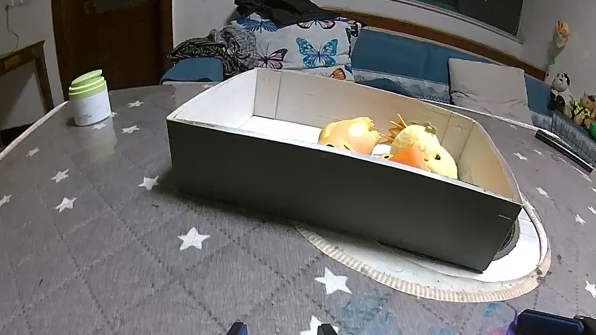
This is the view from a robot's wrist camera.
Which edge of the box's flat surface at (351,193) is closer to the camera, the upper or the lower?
the upper edge
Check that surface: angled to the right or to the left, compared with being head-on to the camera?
to the left
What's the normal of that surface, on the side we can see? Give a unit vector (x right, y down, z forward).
[-0.26, 0.50, -0.83]
